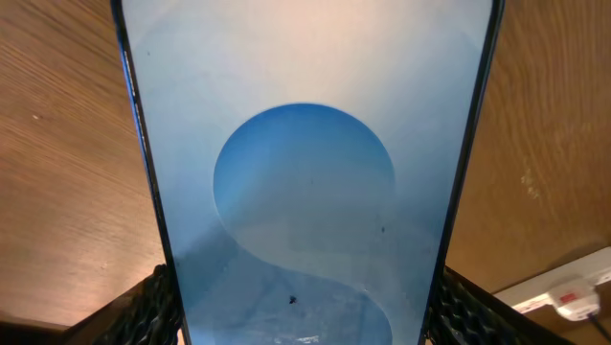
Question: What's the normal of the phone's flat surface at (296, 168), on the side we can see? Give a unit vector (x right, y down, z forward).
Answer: [-0.03, 0.37, -0.93]

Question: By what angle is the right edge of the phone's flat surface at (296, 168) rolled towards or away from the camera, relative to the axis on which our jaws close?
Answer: 1 deg towards.

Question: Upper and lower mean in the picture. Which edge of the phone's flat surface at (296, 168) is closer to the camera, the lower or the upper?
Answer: Upper.

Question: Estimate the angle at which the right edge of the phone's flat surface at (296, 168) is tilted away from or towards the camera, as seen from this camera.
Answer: 3 deg towards.

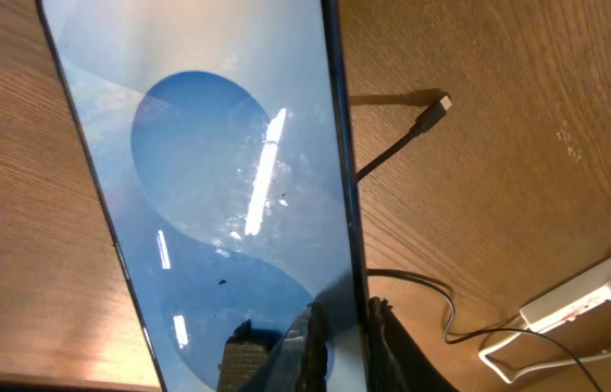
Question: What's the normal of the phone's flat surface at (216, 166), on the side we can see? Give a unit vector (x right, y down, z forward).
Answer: [-0.27, 0.36, -0.89]

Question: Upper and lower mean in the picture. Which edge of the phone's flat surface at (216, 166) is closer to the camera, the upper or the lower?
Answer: Upper.

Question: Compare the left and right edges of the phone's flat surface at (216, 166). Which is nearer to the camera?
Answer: Right.

